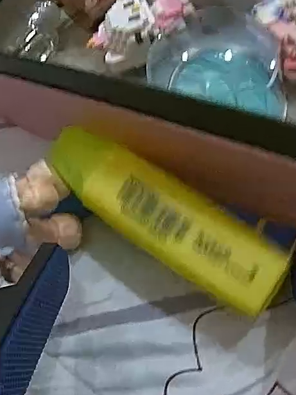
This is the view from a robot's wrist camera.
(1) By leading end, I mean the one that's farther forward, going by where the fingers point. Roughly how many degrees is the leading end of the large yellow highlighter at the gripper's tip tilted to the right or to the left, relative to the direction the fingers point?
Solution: 51 deg to the left.
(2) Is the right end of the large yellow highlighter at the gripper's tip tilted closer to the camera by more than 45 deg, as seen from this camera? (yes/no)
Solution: No.
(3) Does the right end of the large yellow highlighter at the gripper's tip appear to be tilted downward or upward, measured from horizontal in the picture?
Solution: Downward.
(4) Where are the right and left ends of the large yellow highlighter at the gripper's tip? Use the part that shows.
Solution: [274, 295] and [57, 137]
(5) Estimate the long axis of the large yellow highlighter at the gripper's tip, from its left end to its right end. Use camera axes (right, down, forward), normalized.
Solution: (0.70, 0.50, -0.51)
